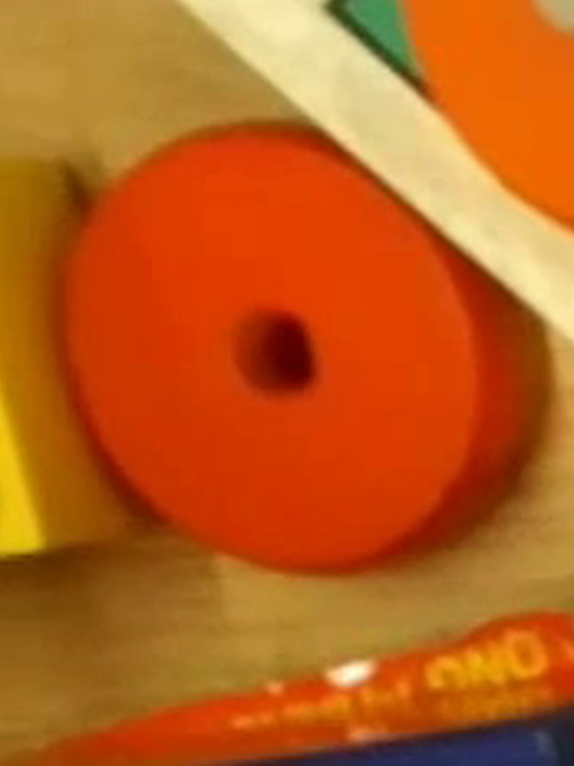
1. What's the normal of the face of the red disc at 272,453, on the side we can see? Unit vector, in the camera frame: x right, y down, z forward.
[-0.42, 0.12, -0.90]
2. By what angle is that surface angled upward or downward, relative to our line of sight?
10° down
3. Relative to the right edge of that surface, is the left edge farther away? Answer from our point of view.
yes
